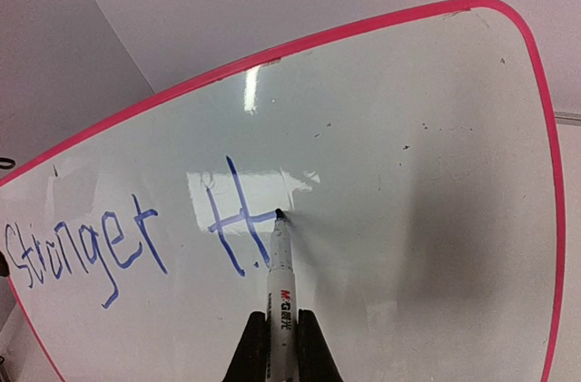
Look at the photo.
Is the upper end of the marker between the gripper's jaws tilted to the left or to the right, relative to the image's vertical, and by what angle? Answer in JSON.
{"direction": "left", "degrees": 1}

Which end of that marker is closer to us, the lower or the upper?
the lower end

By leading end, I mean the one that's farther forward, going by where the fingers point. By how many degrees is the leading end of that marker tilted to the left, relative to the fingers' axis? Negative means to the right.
1

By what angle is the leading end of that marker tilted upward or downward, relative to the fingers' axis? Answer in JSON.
{"direction": "down", "degrees": 6}

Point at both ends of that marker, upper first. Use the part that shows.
(280,209) and (282,381)

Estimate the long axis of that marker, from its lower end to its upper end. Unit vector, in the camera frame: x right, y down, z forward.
x=-0.03, y=-0.43, z=0.90

